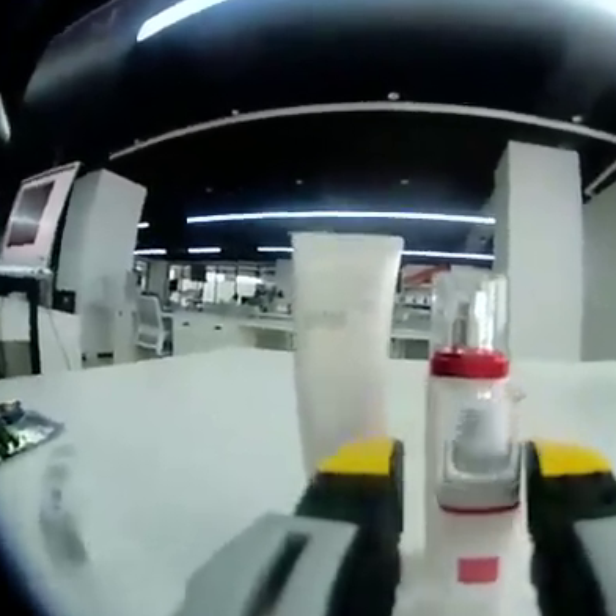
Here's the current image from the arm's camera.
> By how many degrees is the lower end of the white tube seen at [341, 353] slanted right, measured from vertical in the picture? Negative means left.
-2
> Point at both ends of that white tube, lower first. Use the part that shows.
[343, 473] and [350, 232]
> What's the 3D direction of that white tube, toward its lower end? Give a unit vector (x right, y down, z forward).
(-0.07, 1.00, -0.03)
